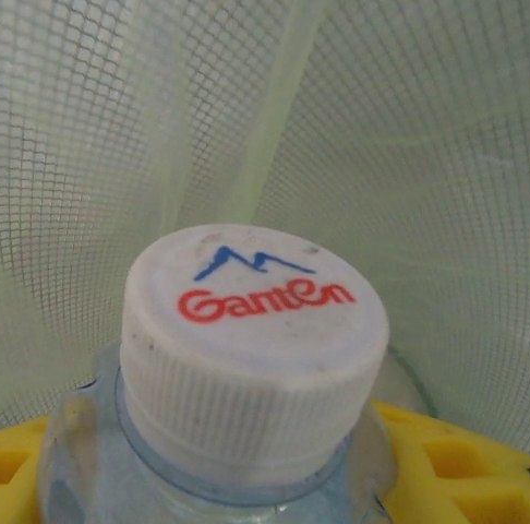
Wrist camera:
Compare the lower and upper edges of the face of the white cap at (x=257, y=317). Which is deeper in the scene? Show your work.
Normal (right, down, forward): x=0.20, y=-0.78, z=-0.59
Result: upper
